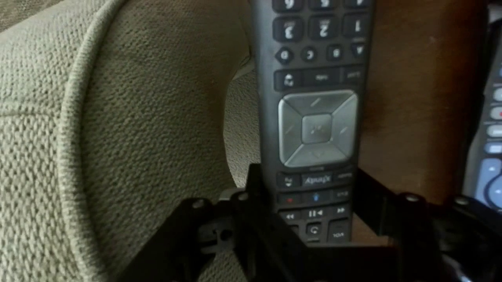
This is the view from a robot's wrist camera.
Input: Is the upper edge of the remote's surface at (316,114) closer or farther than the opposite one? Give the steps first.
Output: Normal (right, down, forward): [0.10, 0.36, -0.93]
Result: Closer
